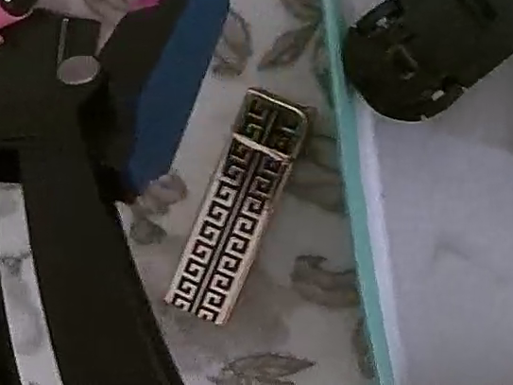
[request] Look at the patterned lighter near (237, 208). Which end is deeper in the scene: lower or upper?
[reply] the lower end
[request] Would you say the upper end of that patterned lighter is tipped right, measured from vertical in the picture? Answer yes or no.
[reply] yes
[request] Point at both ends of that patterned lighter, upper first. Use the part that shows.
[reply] (284, 98) and (190, 316)
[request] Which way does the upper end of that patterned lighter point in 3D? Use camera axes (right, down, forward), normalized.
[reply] [0.38, -0.90, -0.21]
